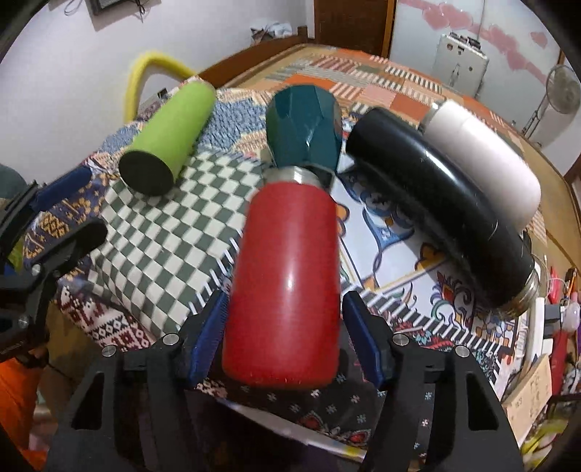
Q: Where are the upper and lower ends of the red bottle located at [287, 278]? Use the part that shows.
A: [299, 167] and [274, 388]
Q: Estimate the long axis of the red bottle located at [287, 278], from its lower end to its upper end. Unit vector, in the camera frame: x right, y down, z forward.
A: x=0.10, y=-0.88, z=0.47
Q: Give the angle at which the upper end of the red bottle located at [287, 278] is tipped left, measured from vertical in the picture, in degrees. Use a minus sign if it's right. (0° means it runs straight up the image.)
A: -6
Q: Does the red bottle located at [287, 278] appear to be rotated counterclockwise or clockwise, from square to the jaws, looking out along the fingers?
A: clockwise
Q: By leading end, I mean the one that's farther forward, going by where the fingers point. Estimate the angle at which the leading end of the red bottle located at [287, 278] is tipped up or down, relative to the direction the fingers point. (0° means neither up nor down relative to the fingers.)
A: 48° up
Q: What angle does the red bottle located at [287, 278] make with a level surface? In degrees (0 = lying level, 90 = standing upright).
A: 1°
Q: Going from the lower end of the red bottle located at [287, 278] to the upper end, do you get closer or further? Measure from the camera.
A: further
